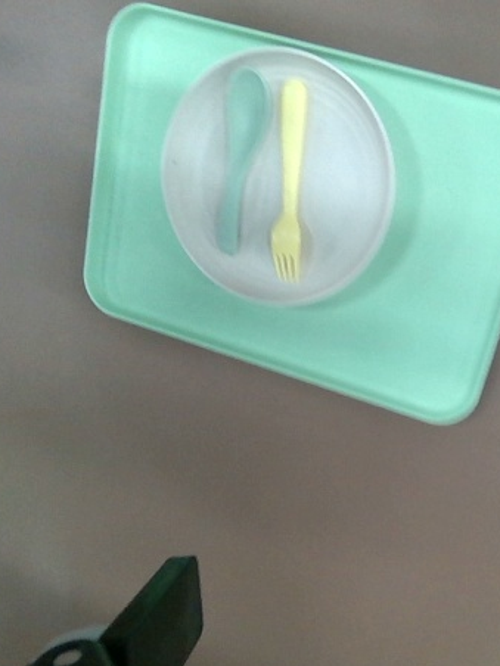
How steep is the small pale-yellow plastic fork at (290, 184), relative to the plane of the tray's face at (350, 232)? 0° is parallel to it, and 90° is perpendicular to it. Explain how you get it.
Ends: lower (284, 281); upper (296, 78)
Axis, upper to lower (right, down, forward): (-0.04, 0.97, 0.24)
Other normal: (-0.45, 0.21, -0.87)
Result: 1 deg.
